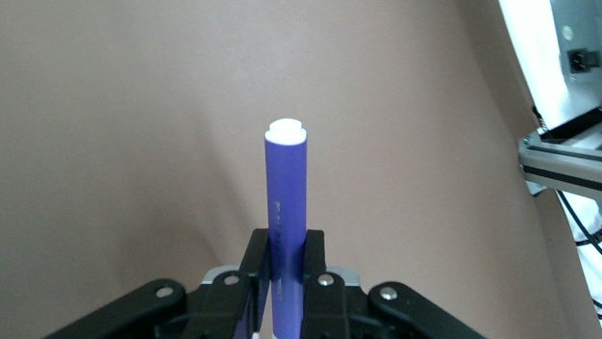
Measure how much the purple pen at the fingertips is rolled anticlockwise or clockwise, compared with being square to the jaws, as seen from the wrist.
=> 2° clockwise
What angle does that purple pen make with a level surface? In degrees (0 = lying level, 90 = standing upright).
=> 17°
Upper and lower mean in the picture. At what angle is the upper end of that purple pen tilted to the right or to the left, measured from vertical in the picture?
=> 0°
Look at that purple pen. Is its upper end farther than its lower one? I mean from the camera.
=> no
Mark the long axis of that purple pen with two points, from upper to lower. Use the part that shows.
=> 286,118 and 287,338
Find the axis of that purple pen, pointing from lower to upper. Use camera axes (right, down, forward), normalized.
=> (0.01, -0.89, -0.46)
